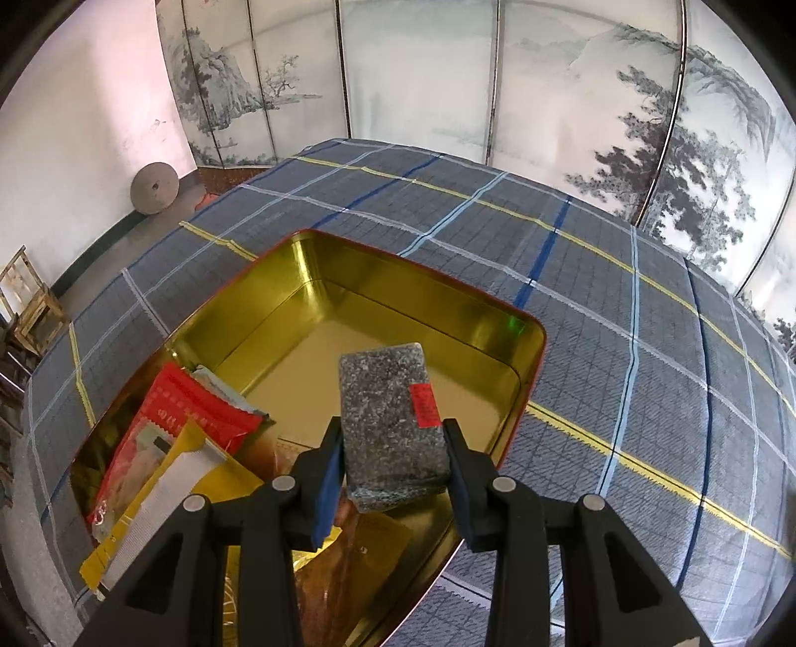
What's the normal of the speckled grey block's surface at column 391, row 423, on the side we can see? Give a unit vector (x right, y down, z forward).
x=0.02, y=-0.68, z=-0.73
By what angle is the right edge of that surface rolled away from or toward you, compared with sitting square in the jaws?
0 deg.
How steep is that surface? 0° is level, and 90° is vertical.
3 deg.
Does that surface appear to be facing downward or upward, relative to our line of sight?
Up.
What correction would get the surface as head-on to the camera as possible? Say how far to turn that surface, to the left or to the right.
0 deg.
